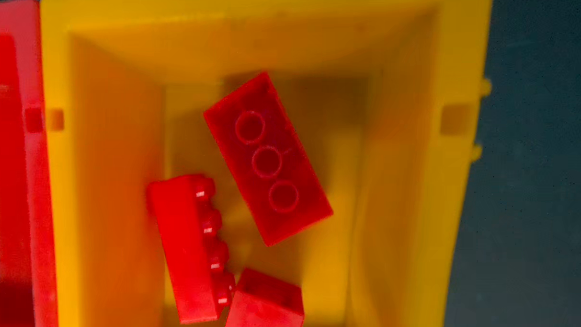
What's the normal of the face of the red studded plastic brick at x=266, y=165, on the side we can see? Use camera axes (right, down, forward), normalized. (-0.01, -0.08, -1.00)
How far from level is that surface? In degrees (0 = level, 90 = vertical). 6 deg.
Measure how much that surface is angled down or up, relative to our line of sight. Up by 4 deg.
